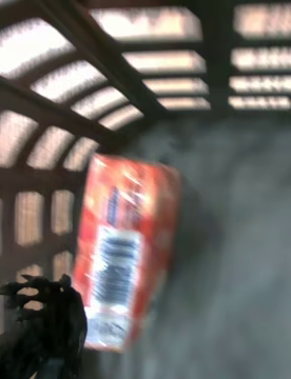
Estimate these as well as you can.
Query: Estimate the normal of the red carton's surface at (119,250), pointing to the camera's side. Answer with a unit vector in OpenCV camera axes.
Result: x=-0.13, y=0.06, z=-0.99
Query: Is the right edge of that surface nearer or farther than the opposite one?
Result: Nearer
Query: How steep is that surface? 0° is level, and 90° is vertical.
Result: 6°
